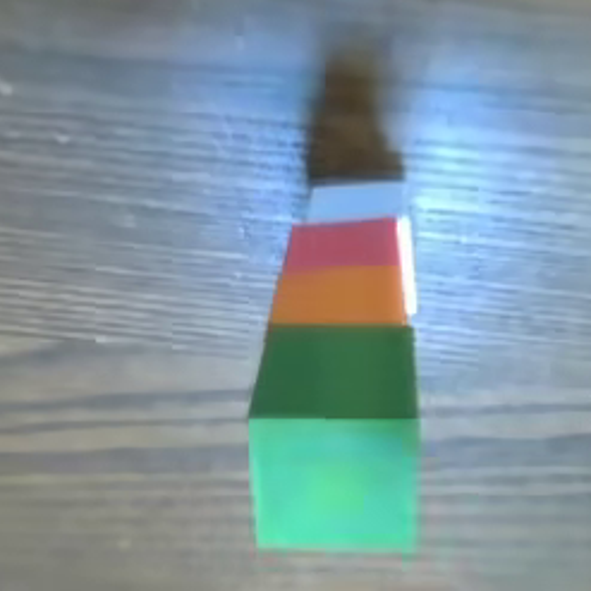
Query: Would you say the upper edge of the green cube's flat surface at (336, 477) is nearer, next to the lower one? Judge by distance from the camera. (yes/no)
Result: Yes.
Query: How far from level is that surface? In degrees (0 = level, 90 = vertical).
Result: 6°.
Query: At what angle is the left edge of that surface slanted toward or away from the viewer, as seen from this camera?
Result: Away by 10°.
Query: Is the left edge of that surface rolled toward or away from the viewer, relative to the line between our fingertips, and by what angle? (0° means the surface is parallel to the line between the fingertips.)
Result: Away by 7°.
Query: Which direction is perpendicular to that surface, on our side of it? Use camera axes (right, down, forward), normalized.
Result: x=-0.17, y=0.46, z=-0.87
